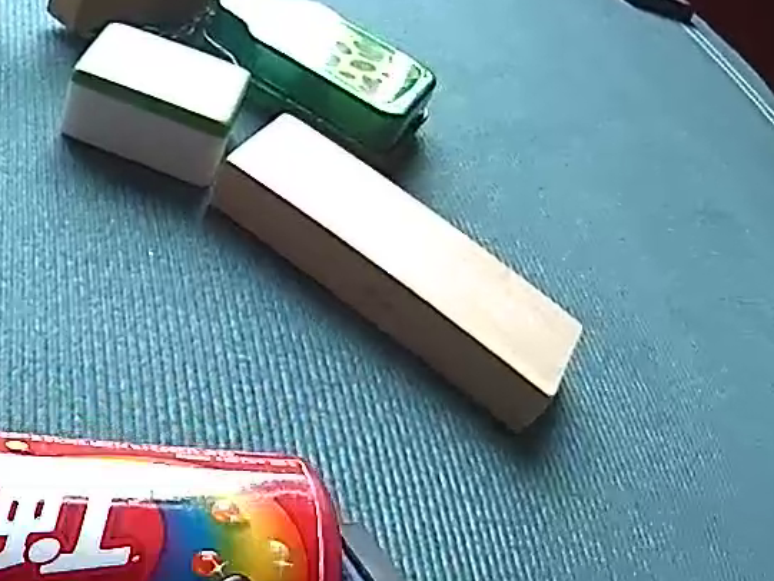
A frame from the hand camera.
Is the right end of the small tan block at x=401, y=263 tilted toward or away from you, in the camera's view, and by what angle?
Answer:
5 degrees toward
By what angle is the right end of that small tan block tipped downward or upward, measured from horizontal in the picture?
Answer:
37 degrees down
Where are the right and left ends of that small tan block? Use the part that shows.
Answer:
x=560, y=389 and x=235, y=144
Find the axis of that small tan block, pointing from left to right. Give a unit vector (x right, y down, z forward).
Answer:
(0.81, 0.59, -0.07)
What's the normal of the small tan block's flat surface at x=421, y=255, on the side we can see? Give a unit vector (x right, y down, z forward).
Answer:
(0.42, -0.66, -0.63)
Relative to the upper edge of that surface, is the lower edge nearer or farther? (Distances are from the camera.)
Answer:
nearer
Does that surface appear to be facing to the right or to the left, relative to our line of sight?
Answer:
right
